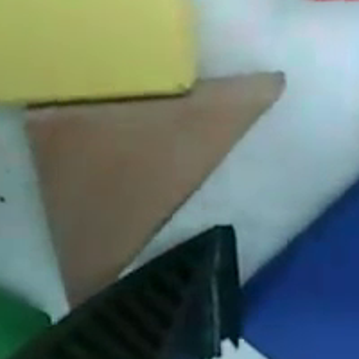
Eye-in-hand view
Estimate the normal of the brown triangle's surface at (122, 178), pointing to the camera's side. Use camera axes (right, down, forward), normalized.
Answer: (-0.09, 0.50, -0.86)
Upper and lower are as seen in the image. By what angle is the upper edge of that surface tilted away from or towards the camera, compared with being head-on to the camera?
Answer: Towards by 30 degrees
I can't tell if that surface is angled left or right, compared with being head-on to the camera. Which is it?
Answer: Left
